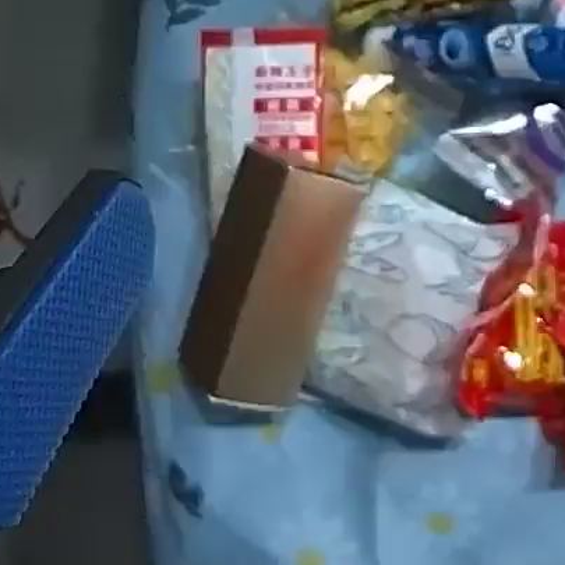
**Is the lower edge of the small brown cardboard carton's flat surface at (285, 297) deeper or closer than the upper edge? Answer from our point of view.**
Deeper

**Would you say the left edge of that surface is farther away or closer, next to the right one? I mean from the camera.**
Closer

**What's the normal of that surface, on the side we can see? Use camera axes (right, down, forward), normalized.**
[0.37, 0.33, -0.87]

